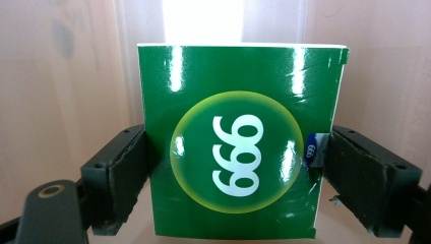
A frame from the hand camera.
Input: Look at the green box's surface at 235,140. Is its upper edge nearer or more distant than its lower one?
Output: nearer
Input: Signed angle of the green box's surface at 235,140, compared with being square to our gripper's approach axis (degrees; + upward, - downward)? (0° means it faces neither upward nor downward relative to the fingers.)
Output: 3
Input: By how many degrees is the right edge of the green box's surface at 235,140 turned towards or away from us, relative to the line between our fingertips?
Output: 2° towards
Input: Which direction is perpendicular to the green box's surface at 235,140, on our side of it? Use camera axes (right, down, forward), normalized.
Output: x=-0.04, y=0.26, z=-0.96
